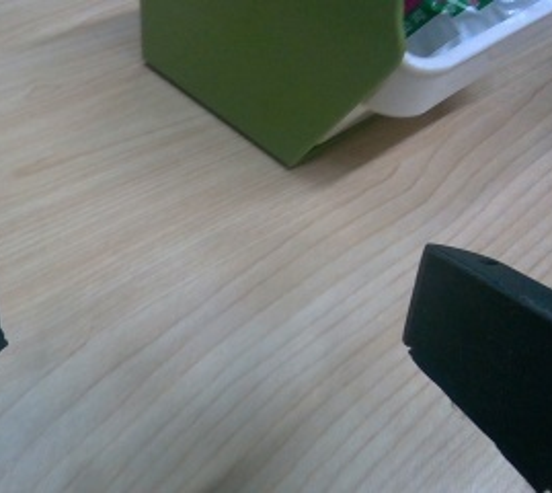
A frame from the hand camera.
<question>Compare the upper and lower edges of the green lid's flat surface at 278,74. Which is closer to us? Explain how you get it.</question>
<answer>Normal (right, down, forward): x=-0.69, y=0.46, z=-0.56
Result: Upper</answer>
